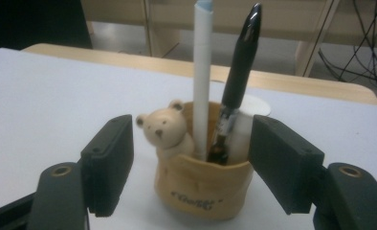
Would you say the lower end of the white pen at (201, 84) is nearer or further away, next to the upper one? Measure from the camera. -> further away
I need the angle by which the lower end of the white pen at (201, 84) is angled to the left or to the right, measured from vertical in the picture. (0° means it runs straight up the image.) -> 1° to the left
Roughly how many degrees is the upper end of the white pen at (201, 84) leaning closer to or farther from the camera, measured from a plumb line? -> 18° farther from the camera
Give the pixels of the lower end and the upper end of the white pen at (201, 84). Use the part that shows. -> (199, 160) and (203, 0)
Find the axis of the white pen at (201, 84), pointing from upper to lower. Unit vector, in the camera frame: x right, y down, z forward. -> (0.00, 0.92, 0.38)
